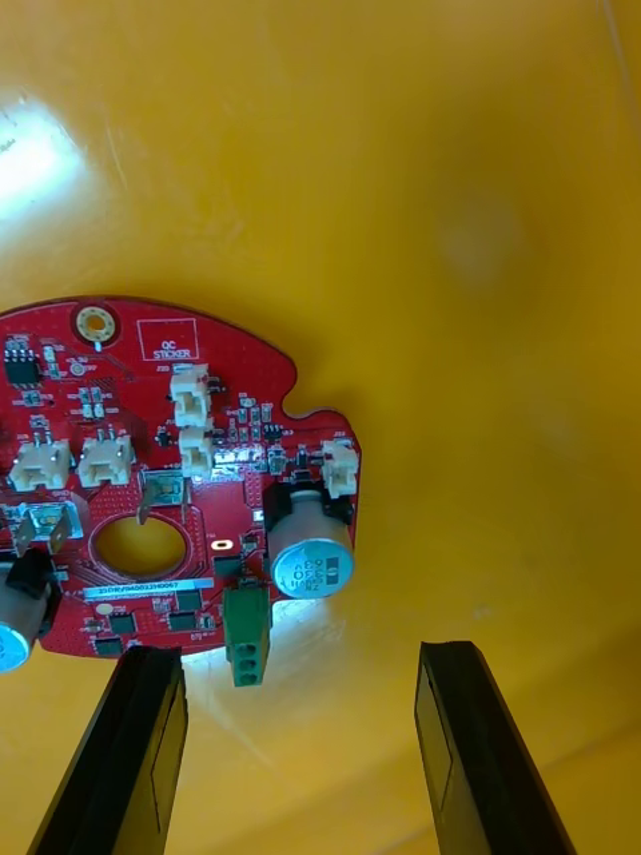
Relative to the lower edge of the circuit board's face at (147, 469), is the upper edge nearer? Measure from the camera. yes
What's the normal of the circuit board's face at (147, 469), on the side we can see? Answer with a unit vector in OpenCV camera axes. (0.16, 0.47, -0.87)
